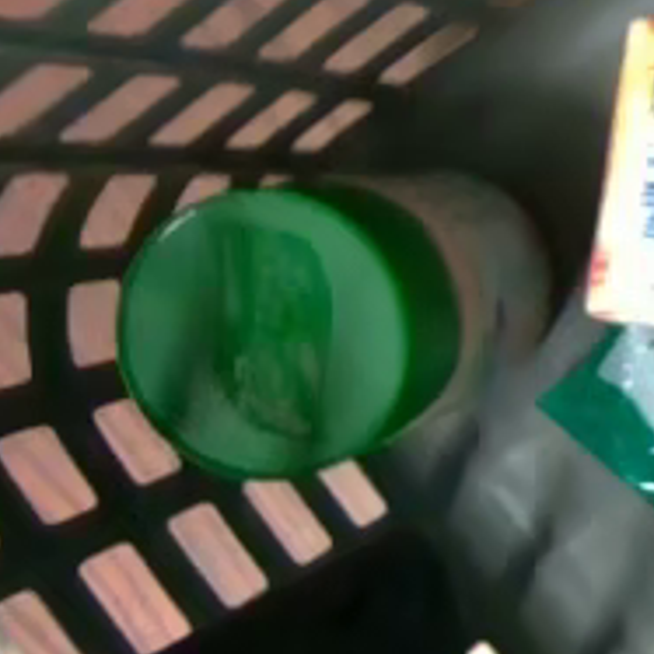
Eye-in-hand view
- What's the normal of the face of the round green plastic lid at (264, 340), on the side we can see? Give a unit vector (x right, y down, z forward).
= [-0.50, 0.17, -0.85]
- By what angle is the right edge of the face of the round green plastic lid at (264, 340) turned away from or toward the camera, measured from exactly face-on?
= 33° toward
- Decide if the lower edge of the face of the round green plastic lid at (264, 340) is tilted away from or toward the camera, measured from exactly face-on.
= away
